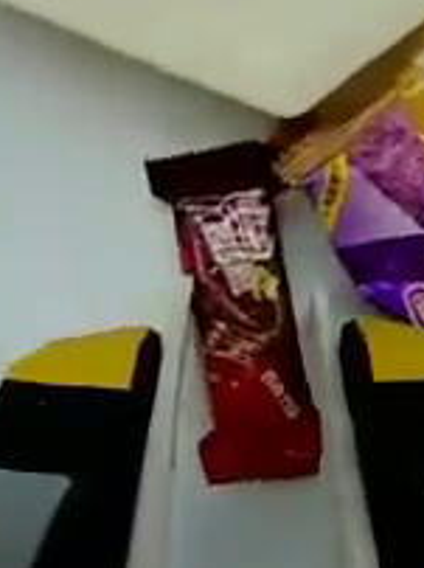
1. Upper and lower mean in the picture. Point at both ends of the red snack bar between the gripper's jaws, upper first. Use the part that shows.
(212, 148) and (277, 481)
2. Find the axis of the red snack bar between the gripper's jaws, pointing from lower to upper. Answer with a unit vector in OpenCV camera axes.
(-0.17, -0.98, 0.02)
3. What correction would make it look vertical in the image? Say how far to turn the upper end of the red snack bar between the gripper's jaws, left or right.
turn it right by 11 degrees
